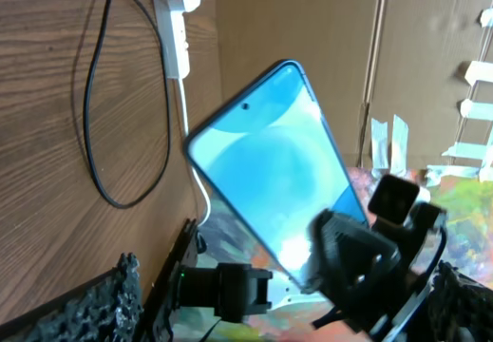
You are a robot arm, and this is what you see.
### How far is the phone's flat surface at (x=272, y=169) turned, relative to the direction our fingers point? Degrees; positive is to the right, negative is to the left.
35

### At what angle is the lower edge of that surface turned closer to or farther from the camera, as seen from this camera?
22° farther

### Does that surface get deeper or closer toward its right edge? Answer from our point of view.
Deeper

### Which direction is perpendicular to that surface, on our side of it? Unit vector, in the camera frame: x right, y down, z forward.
(0.45, 0.32, -0.83)

